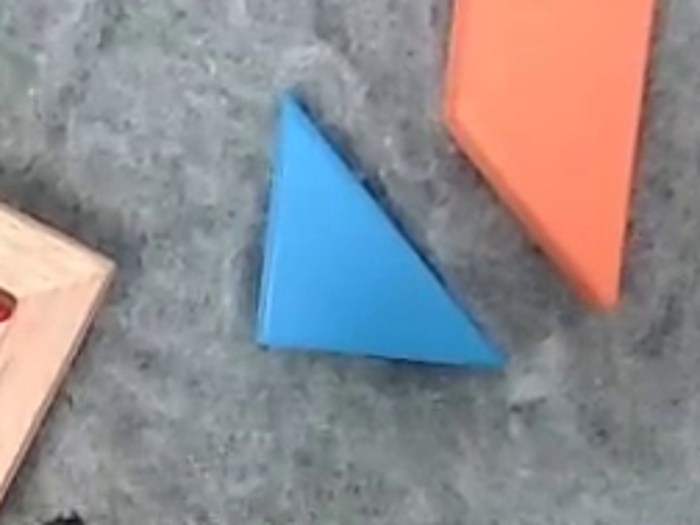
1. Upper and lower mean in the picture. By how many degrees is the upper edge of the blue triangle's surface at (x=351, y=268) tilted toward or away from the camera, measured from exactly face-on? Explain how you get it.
Normal (right, down, forward): (0.09, 0.03, -1.00)
Result: toward by 2°
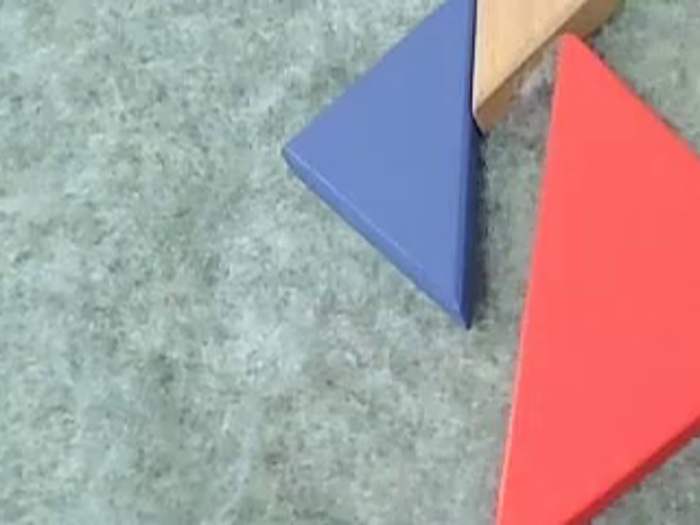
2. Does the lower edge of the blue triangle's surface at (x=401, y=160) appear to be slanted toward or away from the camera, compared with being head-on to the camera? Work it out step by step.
Normal (right, down, forward): (-0.32, -0.48, -0.82)
Result: toward
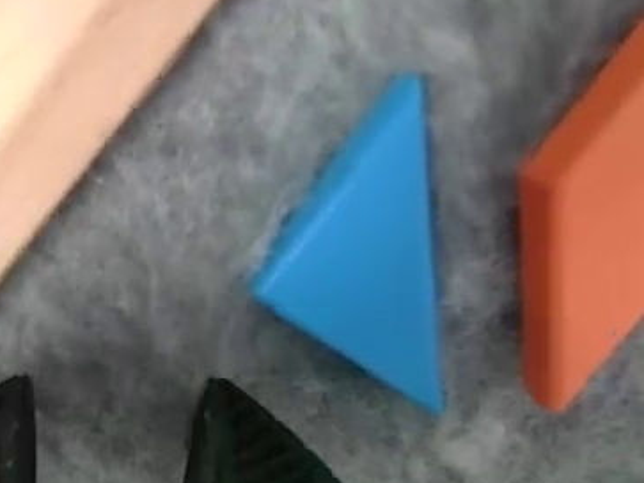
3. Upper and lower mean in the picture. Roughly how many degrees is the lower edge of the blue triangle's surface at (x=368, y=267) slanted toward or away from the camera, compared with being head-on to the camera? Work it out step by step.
Normal (right, down, forward): (0.29, 0.30, -0.91)
Result: away by 20°
